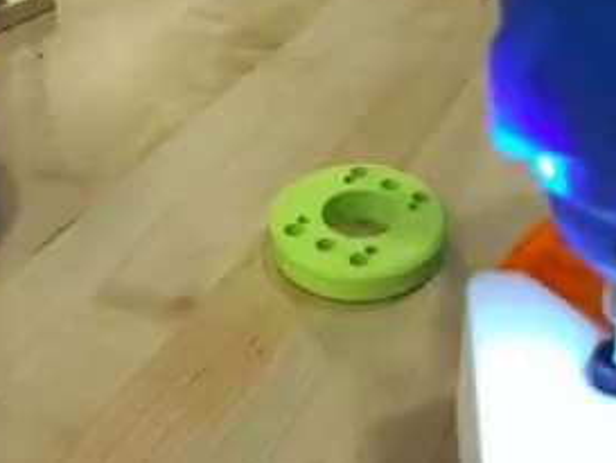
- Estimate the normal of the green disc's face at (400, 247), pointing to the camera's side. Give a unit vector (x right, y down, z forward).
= [-0.03, -0.75, -0.66]
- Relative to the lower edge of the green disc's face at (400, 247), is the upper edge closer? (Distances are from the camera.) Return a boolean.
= false
